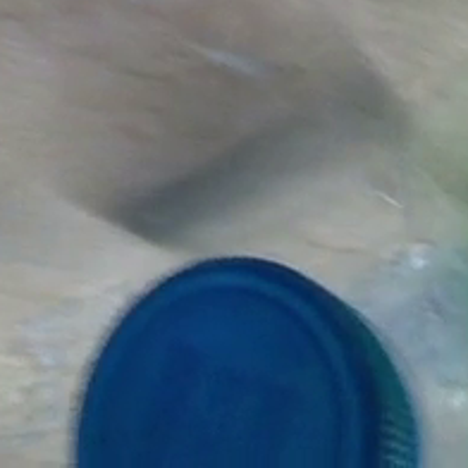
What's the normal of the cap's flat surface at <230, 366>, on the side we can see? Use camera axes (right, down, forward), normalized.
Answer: (-0.19, -0.13, -0.97)
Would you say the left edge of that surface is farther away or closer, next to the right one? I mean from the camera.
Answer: farther away
